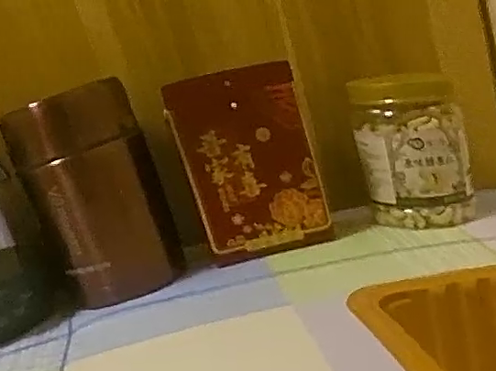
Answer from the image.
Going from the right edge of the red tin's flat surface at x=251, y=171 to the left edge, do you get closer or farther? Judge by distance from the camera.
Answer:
closer
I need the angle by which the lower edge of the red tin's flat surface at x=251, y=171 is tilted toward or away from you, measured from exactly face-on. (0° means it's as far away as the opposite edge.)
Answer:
away by 7 degrees
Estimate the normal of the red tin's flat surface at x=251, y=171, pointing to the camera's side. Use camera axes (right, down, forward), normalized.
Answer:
x=0.17, y=0.13, z=-0.98
